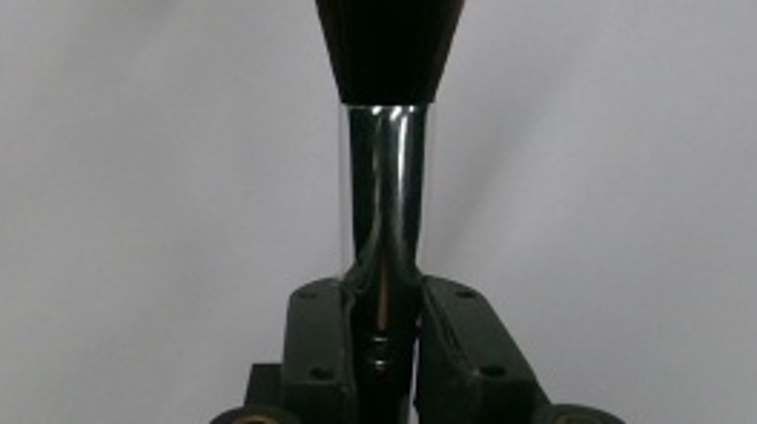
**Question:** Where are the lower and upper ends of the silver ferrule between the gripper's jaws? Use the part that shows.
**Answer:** (386, 362) and (381, 106)

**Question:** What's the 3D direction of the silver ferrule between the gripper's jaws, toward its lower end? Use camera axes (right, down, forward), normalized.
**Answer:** x=0.03, y=0.93, z=0.37

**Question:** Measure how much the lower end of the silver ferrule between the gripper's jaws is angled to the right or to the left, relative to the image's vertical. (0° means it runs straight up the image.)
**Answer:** to the right by 1°

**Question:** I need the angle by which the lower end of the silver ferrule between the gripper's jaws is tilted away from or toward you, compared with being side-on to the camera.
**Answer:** away from me by 25°

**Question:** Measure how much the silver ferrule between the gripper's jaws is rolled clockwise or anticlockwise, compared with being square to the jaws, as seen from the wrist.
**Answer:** anticlockwise by 4°

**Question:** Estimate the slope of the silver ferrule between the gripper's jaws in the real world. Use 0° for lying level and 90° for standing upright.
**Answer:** 36°

